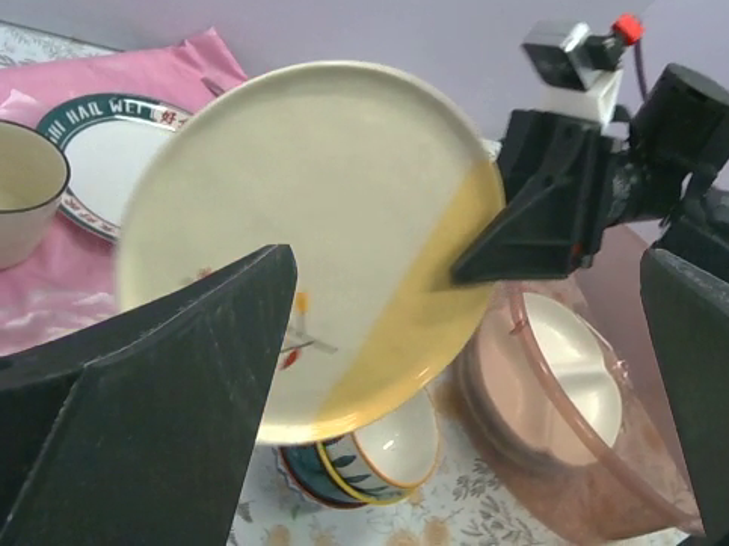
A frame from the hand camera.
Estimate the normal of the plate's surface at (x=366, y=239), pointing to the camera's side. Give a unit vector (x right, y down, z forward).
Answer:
(0.26, 0.39, -0.88)
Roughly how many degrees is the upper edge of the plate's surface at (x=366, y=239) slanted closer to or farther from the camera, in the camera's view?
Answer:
21° closer
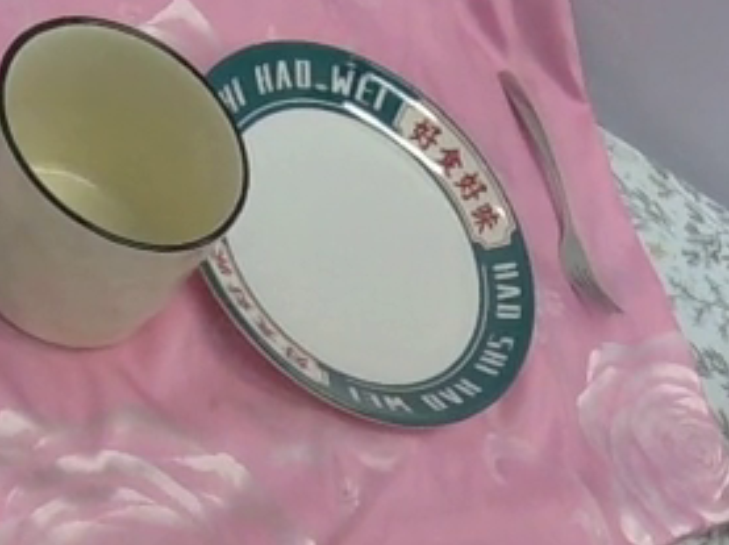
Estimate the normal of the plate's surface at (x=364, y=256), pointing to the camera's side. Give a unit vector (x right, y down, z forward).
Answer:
(0.52, -0.48, -0.71)
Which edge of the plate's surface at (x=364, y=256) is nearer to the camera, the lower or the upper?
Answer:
lower
